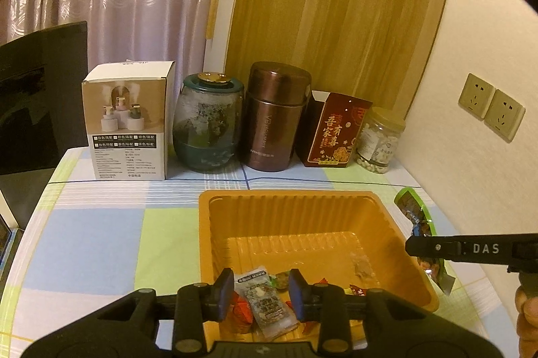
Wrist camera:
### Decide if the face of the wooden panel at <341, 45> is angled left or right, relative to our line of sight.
right

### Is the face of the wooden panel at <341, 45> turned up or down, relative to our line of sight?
down

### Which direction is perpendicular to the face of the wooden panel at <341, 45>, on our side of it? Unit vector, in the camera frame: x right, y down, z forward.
(0.26, 0.60, -0.76)

